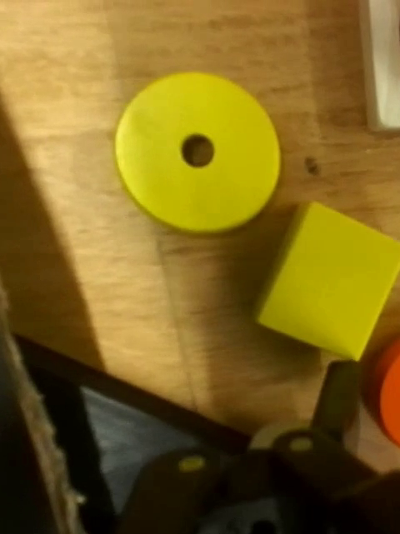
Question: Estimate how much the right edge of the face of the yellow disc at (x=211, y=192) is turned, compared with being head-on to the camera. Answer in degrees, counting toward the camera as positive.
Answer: -1

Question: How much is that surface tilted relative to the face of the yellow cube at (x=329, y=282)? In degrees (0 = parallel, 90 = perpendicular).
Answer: 4 degrees

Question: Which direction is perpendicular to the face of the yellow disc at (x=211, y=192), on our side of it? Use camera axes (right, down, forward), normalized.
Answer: (0.00, 0.10, -1.00)

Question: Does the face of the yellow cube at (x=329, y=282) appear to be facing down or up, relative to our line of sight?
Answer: down

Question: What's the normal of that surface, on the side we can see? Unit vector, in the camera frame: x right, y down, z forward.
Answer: (0.00, 0.17, -0.99)

